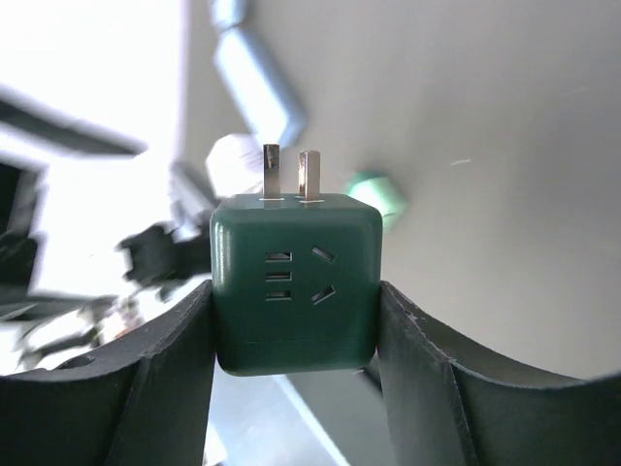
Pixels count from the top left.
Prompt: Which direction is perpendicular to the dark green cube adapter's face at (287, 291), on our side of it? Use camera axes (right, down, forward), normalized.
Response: x=0.09, y=0.18, z=-0.98

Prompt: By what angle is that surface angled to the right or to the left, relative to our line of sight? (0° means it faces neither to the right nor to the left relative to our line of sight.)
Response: 2° right

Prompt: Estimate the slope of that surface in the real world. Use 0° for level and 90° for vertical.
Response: 59°

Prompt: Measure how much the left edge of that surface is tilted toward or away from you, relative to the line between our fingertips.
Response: 5° toward

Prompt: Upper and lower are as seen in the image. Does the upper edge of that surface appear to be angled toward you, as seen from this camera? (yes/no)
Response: yes

